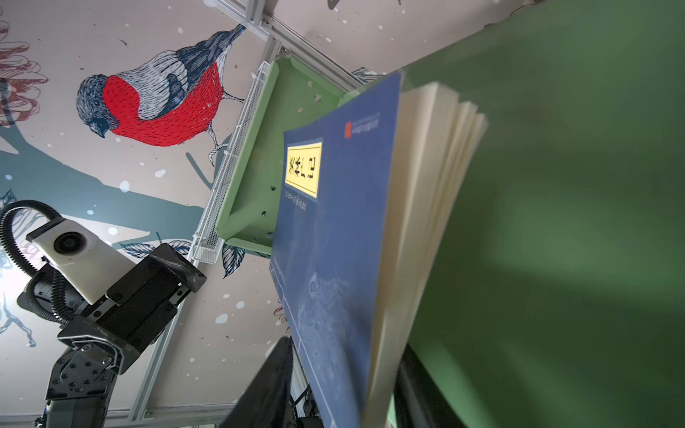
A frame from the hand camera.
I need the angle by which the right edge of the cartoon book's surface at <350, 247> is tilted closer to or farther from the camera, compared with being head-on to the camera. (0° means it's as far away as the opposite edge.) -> Closer to the camera by 62 deg.
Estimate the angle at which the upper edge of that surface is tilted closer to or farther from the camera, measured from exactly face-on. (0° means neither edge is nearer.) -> Farther from the camera by 5 deg.
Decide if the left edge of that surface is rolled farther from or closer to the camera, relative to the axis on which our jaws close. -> Farther from the camera.
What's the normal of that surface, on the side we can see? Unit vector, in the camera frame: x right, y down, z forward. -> (-0.90, -0.10, -0.43)
